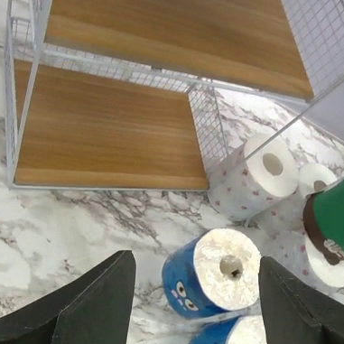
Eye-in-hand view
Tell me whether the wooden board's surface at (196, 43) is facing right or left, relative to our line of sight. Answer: right
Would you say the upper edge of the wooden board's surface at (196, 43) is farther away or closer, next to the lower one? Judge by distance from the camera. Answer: farther away
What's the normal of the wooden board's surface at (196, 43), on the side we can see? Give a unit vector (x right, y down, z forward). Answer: [0.43, -0.44, -0.79]
